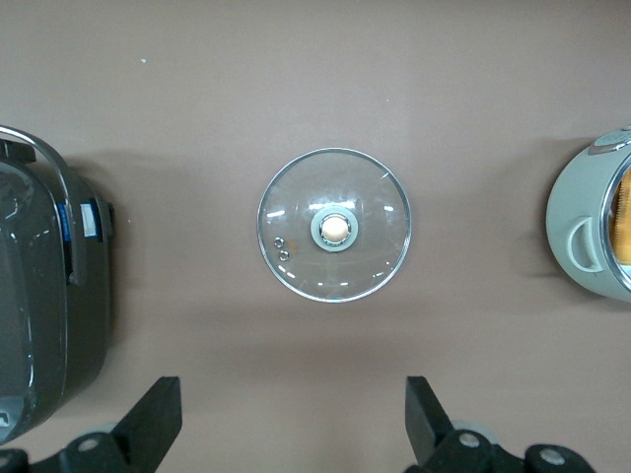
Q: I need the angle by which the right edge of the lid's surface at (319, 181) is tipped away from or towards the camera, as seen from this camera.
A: Away by 1 degree.
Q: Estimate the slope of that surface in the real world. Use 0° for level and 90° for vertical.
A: 0 degrees.
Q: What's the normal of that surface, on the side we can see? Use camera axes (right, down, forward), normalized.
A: [0.00, 0.06, -1.00]
